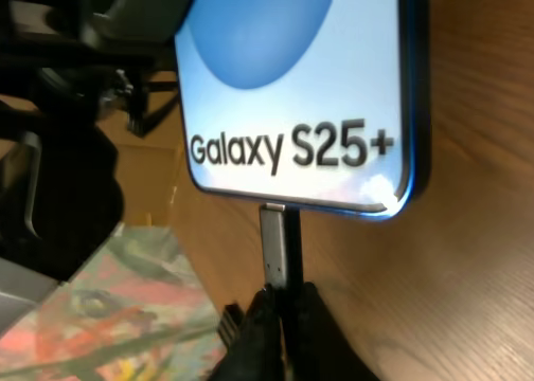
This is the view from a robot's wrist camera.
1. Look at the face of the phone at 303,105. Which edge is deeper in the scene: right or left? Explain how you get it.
Normal (right, down, forward): [-0.69, 0.19, -0.70]
Result: Left
